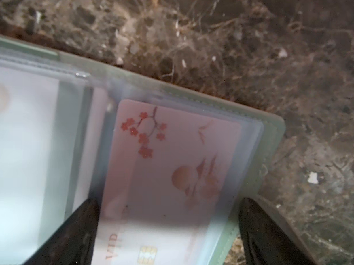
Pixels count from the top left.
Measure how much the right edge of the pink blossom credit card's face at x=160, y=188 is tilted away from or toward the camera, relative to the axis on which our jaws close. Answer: Away by 4 degrees.
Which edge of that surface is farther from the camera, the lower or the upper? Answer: Lower.
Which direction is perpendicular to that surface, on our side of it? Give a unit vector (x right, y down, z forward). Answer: (0.13, 0.42, -0.90)
